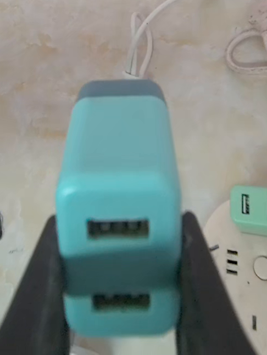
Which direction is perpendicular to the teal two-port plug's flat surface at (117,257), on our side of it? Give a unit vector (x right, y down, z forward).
x=0.00, y=0.61, z=-0.79
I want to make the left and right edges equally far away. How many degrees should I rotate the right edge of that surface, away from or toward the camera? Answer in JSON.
{"turn": "away", "degrees": 3}
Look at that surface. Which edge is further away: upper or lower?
the lower edge
